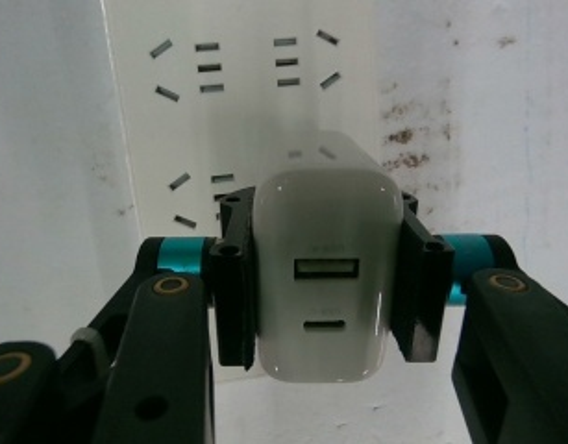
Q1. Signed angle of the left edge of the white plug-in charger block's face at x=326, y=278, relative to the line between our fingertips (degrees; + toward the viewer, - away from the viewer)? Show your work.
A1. Normal (right, down, forward): x=0.05, y=0.31, z=-0.95
Line between the fingertips: x=1.00, y=0.01, z=0.03
Result: 1

